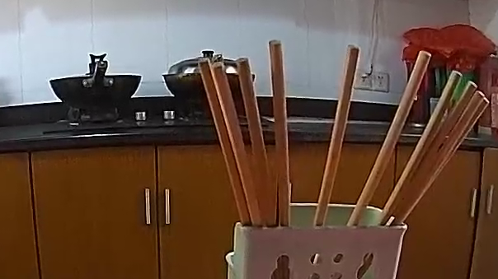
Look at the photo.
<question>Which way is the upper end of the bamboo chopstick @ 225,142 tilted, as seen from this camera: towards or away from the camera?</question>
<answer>Towards.</answer>
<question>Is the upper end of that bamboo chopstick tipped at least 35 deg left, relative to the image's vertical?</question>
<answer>Nope.</answer>
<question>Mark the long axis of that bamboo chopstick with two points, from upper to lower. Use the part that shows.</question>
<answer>201,61 and 246,224</answer>
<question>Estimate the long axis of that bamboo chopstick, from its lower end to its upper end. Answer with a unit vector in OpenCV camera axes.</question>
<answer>x=-0.19, y=-0.85, z=-0.49</answer>
